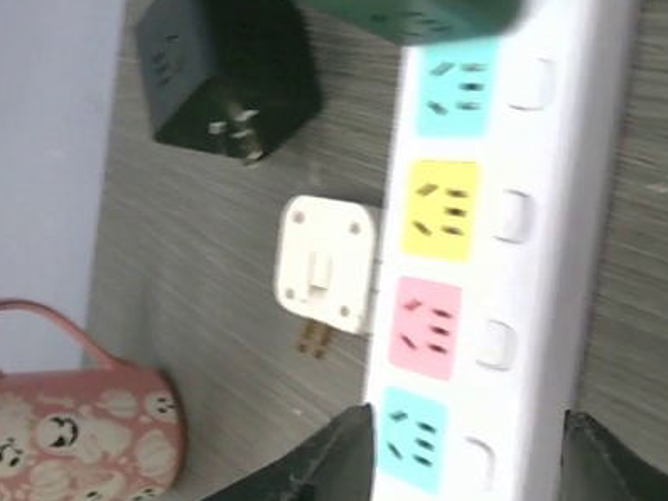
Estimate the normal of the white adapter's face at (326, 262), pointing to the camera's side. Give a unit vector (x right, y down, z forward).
(-0.77, -0.05, -0.63)
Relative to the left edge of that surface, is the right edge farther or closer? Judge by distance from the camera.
Closer.
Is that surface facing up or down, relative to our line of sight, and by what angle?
Up by 3 deg.
